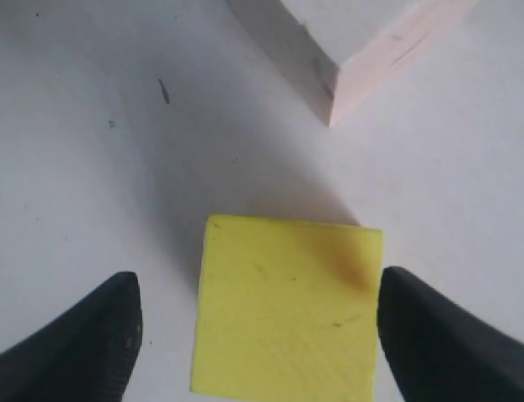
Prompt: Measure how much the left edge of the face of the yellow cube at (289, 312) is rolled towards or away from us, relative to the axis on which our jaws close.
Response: Away by 9°

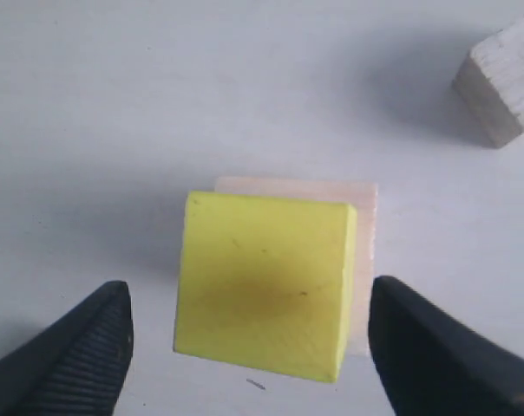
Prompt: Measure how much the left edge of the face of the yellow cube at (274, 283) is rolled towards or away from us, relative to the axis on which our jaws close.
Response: Away by 17°

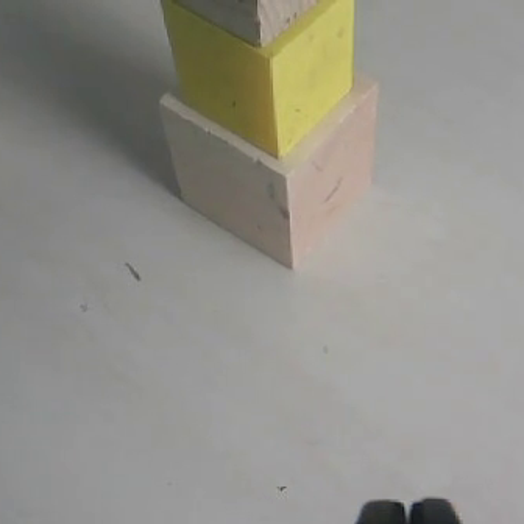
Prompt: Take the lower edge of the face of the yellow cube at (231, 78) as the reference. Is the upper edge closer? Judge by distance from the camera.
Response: Yes

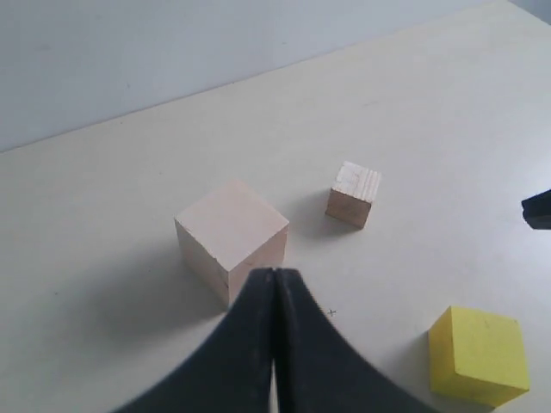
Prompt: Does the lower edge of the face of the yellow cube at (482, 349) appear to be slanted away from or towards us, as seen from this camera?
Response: Towards

